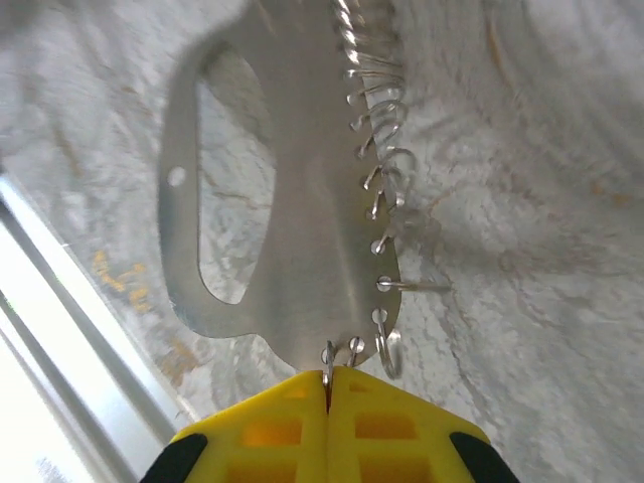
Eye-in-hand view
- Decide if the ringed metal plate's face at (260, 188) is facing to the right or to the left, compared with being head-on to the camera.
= left
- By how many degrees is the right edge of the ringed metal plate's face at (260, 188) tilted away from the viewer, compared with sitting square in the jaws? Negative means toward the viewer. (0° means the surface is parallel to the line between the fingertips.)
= -17
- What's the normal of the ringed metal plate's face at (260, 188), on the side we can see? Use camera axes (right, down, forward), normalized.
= [-0.31, 0.00, -0.95]
